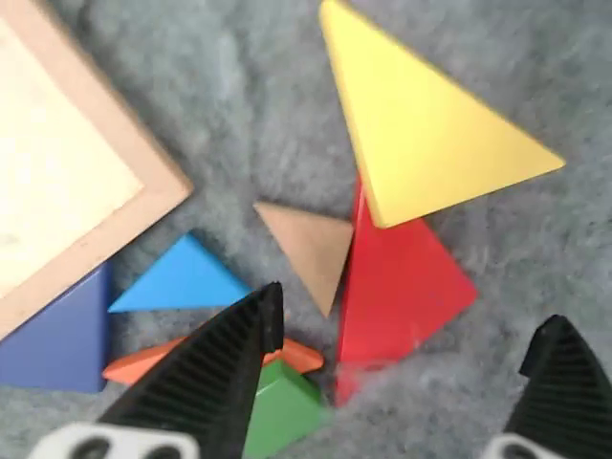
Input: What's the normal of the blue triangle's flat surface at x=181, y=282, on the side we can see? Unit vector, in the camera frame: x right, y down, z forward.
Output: x=0.14, y=0.23, z=-0.96
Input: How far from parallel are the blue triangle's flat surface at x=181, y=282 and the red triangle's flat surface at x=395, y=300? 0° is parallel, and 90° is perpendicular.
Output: 3°.
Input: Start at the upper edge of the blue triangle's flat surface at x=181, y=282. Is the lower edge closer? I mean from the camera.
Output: No.
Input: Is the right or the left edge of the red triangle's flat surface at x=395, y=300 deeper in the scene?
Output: The right edge.
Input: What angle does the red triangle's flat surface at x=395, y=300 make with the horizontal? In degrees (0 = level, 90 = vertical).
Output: 3°.
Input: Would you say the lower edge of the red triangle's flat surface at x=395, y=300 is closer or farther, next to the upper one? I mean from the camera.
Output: Farther.
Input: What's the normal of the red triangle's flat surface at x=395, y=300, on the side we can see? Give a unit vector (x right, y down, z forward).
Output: x=0.14, y=0.28, z=-0.95
